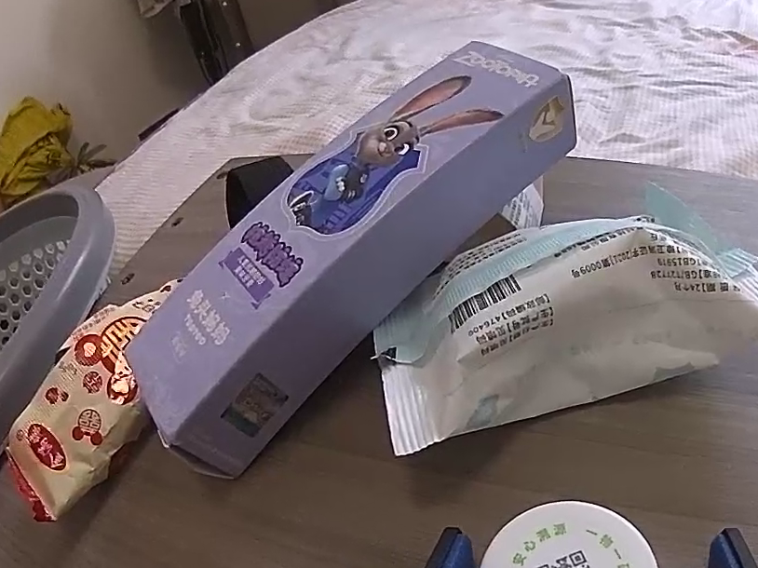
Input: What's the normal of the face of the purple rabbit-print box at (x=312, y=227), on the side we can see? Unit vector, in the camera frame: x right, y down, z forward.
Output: (-0.37, -0.55, -0.75)
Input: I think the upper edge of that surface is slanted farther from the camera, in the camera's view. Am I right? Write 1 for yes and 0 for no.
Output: 1
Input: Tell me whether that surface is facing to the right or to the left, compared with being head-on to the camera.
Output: to the left
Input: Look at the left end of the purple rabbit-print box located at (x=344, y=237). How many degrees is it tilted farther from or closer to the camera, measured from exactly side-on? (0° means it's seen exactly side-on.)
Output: closer to the camera by 10°
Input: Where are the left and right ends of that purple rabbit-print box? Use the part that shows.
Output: (x=161, y=439) and (x=559, y=67)
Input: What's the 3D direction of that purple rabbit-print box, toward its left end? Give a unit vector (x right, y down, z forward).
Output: (-0.72, 0.68, -0.13)
